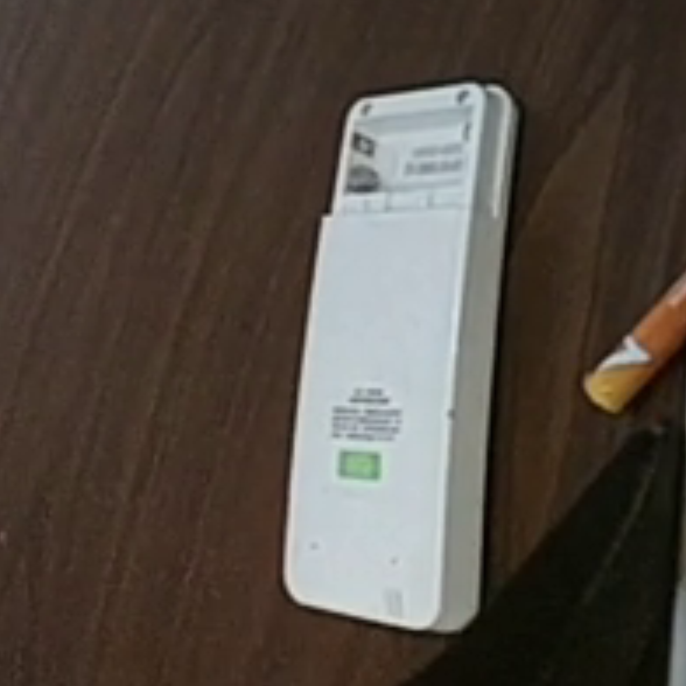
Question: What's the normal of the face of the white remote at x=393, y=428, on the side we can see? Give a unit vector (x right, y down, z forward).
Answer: [-0.70, -0.20, -0.68]

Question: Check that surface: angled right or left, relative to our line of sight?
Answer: left

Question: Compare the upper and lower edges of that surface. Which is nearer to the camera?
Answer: lower

